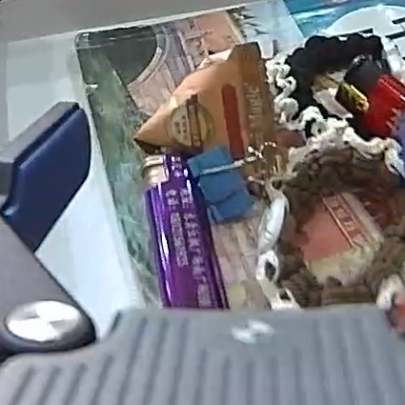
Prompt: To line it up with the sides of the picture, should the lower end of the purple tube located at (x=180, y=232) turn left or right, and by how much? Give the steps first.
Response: Ends: lower (x=195, y=313); upper (x=166, y=151)
Result: turn it 10 deg left

